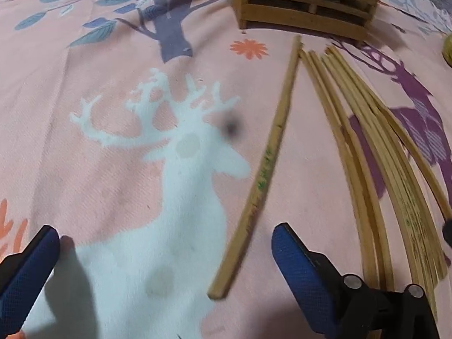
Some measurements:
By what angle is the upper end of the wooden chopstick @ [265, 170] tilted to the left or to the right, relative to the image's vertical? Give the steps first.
Ends: upper [298, 35]; lower [214, 300]
Result: right by 18°

